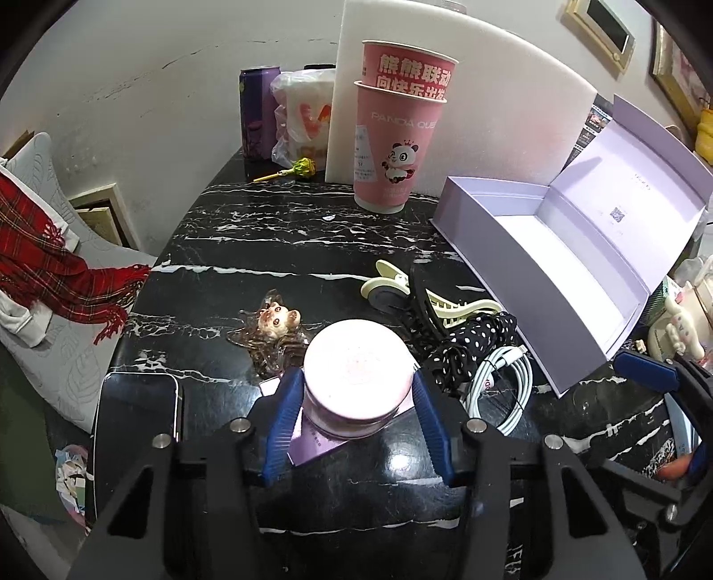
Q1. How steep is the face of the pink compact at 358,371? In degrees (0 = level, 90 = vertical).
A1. 5 degrees

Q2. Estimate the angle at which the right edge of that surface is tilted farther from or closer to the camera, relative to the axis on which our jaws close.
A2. Farther from the camera by 4 degrees

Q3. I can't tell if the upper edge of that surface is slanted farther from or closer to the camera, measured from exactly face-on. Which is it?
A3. Farther from the camera

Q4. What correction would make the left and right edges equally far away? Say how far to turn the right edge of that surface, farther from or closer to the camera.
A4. Turn it closer to the camera by 6 degrees

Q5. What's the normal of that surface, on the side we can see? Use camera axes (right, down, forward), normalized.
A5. [0.09, -0.70, -0.71]

